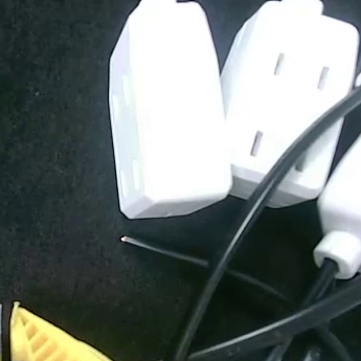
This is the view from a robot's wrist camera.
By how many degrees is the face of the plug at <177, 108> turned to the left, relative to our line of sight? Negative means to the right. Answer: -24
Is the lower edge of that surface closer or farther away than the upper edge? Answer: closer
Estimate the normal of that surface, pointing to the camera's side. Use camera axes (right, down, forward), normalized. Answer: (0.41, -0.19, -0.89)
